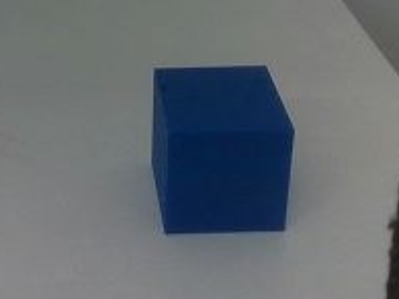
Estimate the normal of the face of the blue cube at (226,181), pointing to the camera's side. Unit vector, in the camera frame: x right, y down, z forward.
[0.12, 0.59, -0.80]
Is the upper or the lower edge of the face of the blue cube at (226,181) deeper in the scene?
Lower
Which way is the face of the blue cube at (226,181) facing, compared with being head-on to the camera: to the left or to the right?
Right
